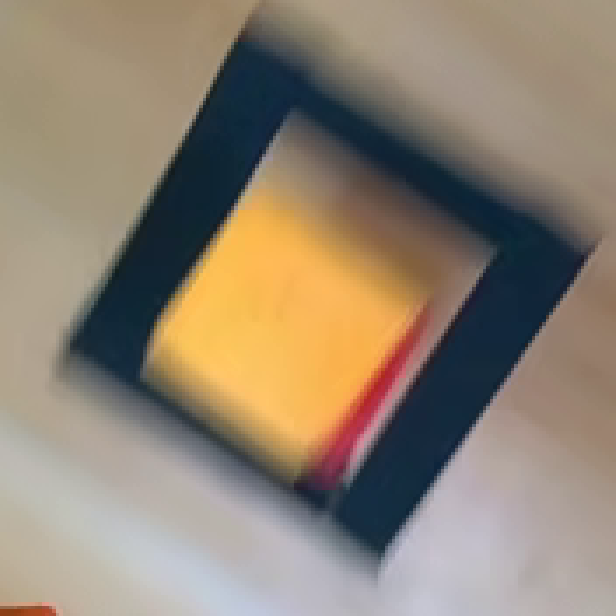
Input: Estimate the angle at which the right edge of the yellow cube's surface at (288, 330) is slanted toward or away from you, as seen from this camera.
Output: Toward me by 10°
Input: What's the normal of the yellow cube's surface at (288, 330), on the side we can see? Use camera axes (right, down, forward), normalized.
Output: x=-0.16, y=0.01, z=-0.99
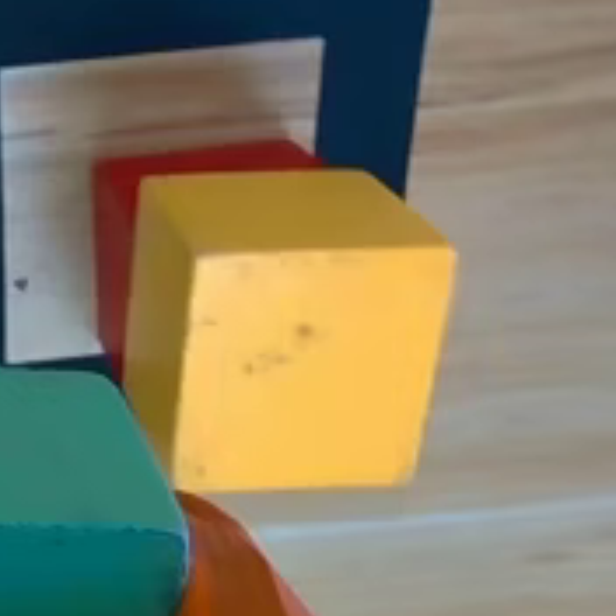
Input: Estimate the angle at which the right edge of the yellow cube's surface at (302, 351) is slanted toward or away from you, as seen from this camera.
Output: Away from me by 19°
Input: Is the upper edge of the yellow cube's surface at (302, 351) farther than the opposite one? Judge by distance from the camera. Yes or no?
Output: No
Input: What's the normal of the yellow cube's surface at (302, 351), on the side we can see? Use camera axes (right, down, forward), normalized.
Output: x=0.31, y=0.37, z=-0.88
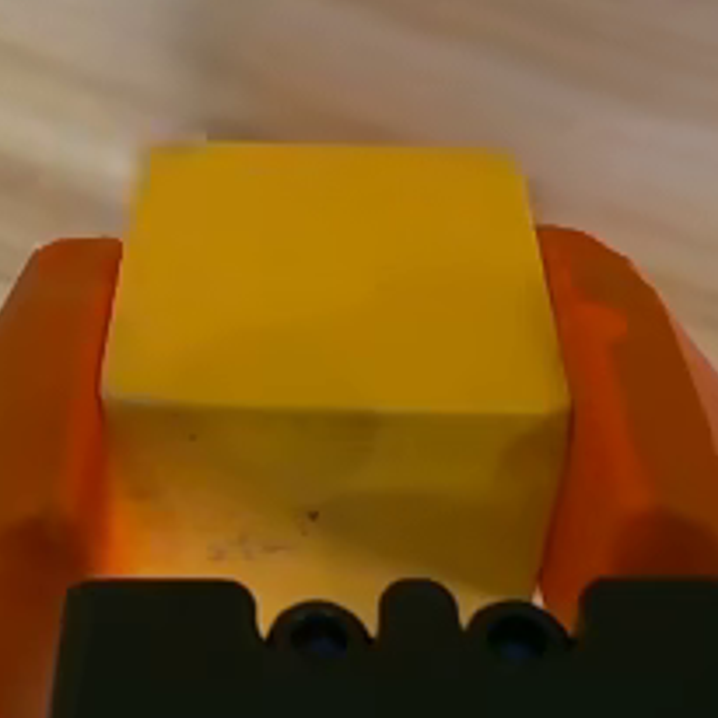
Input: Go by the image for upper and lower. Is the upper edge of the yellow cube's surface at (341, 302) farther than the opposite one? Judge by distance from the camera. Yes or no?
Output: Yes
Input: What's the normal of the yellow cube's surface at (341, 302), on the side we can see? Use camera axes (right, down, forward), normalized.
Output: x=0.02, y=-0.67, z=-0.74
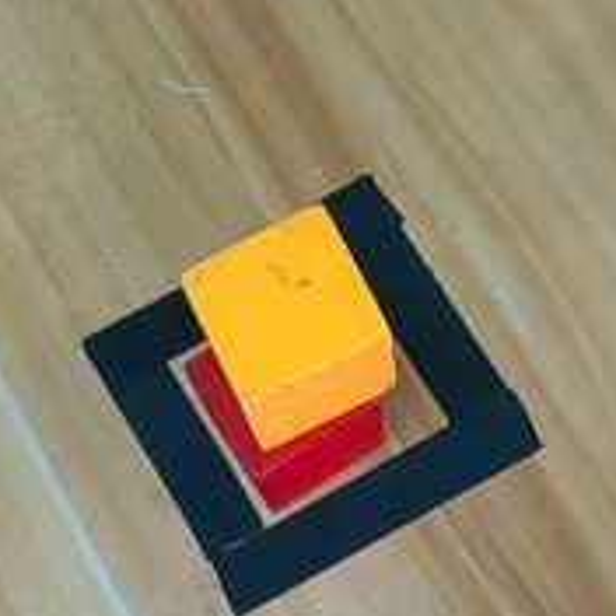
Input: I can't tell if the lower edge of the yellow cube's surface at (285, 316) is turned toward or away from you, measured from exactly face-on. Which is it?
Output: Toward me
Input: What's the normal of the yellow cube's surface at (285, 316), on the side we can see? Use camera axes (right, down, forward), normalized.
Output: x=-0.09, y=-0.40, z=-0.91
